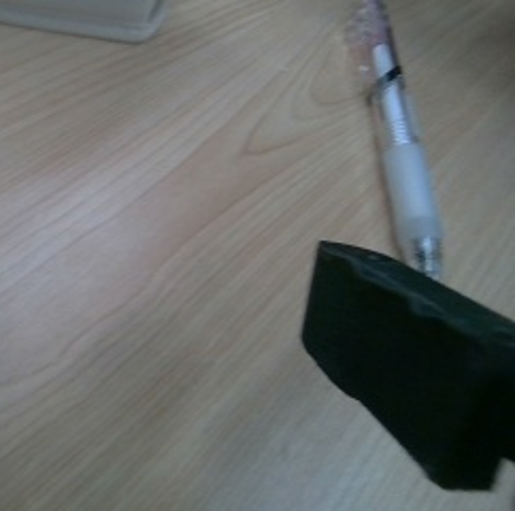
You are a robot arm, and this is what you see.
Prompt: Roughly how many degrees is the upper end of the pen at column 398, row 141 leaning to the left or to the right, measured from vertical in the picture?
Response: 13 degrees left

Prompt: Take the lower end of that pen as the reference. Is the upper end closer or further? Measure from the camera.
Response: Further

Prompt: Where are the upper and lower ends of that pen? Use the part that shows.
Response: column 365, row 0 and column 431, row 278

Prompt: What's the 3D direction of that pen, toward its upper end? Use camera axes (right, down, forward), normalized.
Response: (-0.01, -0.85, 0.53)

